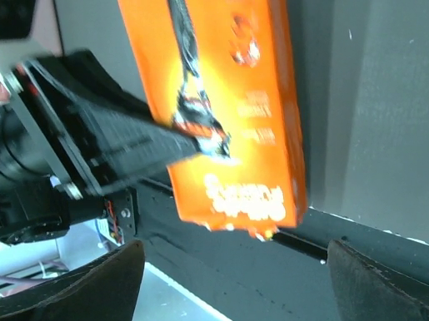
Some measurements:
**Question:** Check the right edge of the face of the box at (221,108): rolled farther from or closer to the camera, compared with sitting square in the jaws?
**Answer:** closer

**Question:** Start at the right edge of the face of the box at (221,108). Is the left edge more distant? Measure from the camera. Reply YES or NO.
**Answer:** YES

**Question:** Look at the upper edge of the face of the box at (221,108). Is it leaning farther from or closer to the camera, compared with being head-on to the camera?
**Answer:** closer

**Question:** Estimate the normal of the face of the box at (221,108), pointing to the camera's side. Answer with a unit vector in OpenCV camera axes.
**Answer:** [-0.48, 0.36, -0.80]

